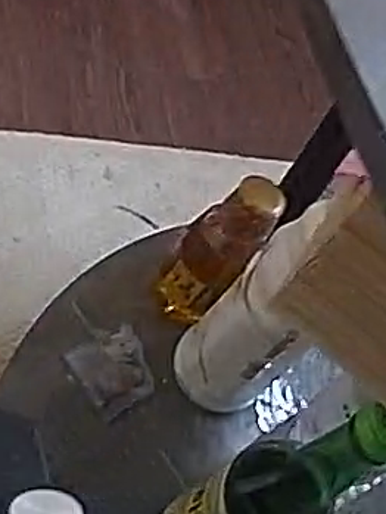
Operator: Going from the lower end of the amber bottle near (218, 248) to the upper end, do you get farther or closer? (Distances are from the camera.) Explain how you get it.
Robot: Ends: upper (271, 179); lower (163, 315)
Axis, lower to upper (right, down, forward): [0.49, -0.61, -0.63]
Result: closer
